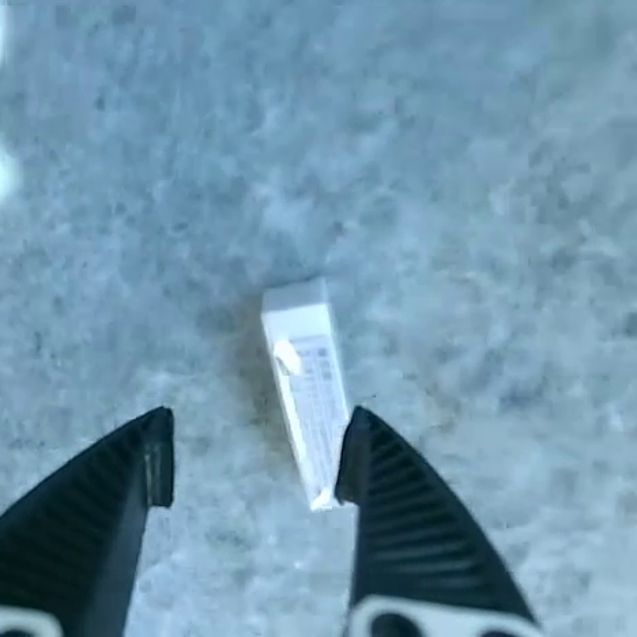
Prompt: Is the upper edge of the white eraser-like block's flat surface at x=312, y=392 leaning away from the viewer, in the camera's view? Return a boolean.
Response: false

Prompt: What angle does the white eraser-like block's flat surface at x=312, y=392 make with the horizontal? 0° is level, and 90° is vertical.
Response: 1°

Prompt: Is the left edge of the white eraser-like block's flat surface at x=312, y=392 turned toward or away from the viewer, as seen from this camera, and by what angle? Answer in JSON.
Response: {"direction": "toward", "degrees": 5}

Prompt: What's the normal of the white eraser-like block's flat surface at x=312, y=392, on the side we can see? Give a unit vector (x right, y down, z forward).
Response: [0.09, 0.45, -0.89]

